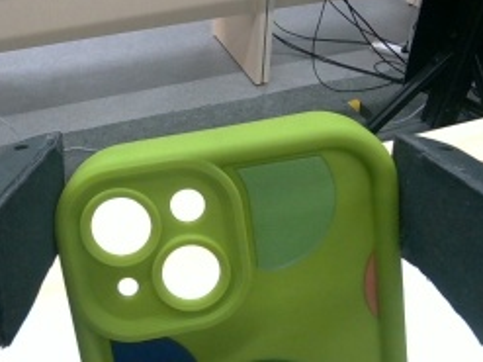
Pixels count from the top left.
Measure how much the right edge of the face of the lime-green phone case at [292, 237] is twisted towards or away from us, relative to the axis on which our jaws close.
2 degrees away.
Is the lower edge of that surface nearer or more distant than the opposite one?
More distant.
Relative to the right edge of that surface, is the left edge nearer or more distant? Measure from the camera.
Nearer.
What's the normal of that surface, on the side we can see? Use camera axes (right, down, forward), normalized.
x=0.16, y=0.26, z=-0.95
